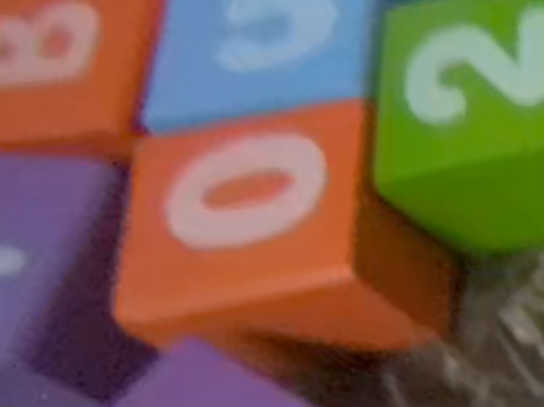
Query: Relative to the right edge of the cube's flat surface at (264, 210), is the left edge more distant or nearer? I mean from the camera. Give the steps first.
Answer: Normal (right, down, forward): x=-0.63, y=-0.54, z=-0.55
Result: More distant
